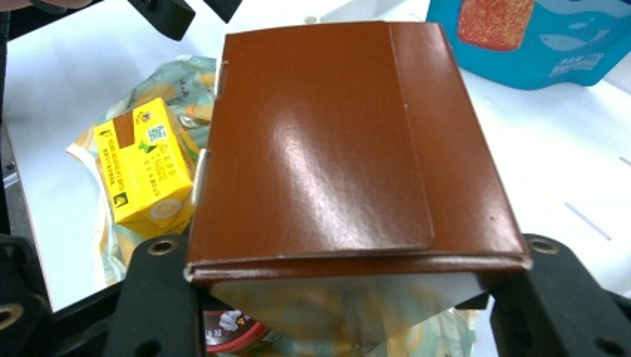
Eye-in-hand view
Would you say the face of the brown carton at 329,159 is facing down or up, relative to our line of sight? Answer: Up
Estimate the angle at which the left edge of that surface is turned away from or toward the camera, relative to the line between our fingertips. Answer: Away by 4°
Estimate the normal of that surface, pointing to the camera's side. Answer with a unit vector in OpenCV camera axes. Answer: (-0.06, -0.51, -0.86)
